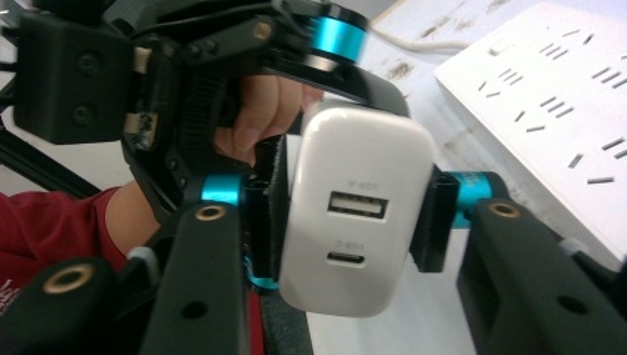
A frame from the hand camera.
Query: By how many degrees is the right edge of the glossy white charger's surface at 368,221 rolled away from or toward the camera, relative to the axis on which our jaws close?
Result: away by 2°
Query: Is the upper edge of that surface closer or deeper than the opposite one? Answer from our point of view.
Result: closer
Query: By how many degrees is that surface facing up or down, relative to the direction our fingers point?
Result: up by 3°
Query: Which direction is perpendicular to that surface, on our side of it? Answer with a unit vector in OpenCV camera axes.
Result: [0.04, 0.26, -0.97]
